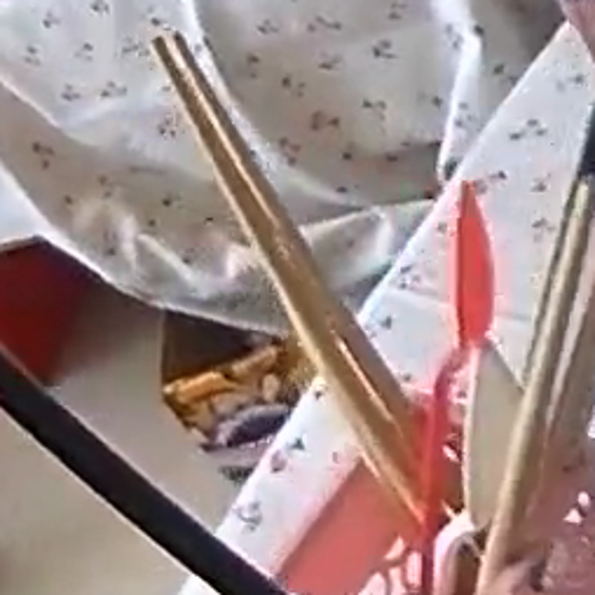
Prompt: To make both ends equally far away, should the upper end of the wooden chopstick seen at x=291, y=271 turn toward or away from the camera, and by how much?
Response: turn it 7 deg toward the camera

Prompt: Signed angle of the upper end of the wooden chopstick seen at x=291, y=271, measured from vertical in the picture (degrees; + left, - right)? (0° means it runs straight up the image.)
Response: 30

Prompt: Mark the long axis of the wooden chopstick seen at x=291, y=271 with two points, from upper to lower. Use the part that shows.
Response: x=163, y=30 and x=433, y=504

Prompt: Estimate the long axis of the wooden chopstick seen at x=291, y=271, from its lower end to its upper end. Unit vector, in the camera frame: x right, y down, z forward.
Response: [-0.50, -0.86, 0.09]

